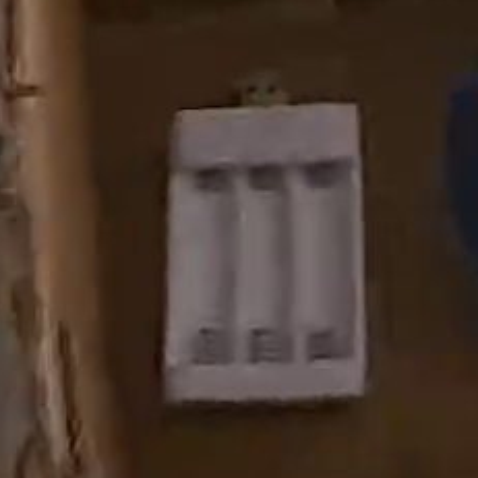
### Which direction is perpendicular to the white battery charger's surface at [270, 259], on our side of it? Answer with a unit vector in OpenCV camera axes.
(0.02, -0.23, -0.97)

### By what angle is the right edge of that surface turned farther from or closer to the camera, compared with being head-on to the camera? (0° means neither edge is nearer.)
Farther from the camera by 3°

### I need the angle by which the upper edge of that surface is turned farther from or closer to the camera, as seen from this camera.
Farther from the camera by 12°

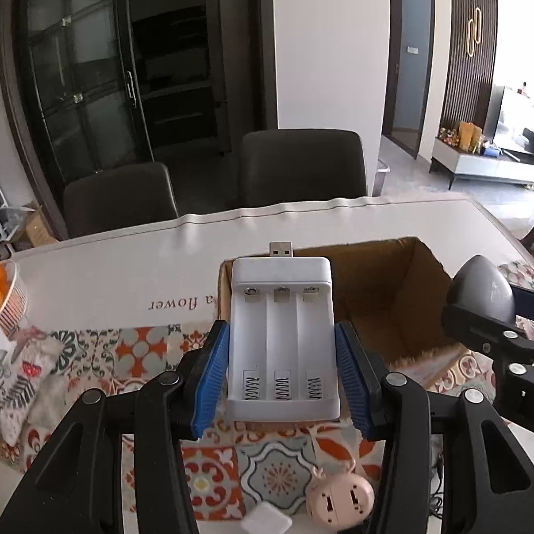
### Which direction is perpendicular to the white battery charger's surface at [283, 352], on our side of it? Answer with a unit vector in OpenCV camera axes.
(-0.06, -0.49, -0.87)

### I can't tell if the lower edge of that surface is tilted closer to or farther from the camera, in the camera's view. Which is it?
Closer to the camera

